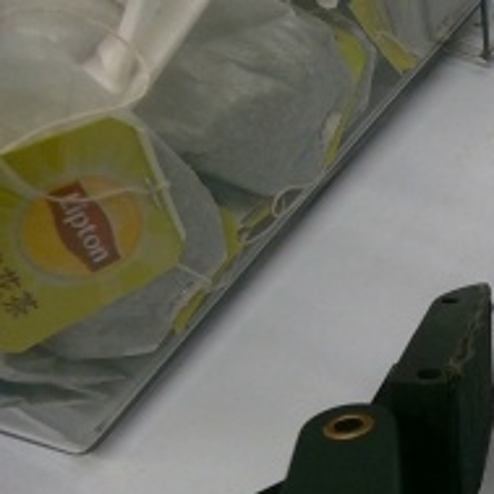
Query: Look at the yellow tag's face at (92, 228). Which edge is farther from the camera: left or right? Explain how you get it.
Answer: Normal (right, down, forward): (0.65, 0.36, -0.67)
Result: Right
